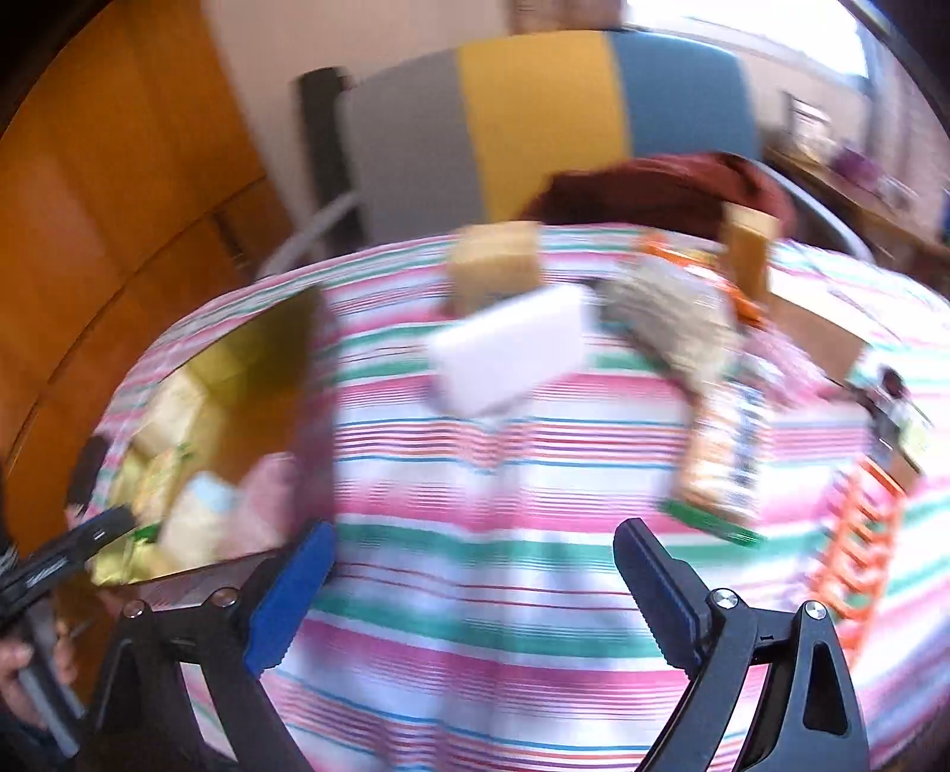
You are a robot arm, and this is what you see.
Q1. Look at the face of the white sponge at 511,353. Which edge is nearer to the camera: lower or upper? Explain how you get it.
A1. Normal (right, down, forward): x=0.27, y=0.60, z=-0.75
Result: The upper edge.

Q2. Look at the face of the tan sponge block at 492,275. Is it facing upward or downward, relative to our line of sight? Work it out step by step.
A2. Normal (right, down, forward): x=0.06, y=0.67, z=-0.74
Result: Downward.

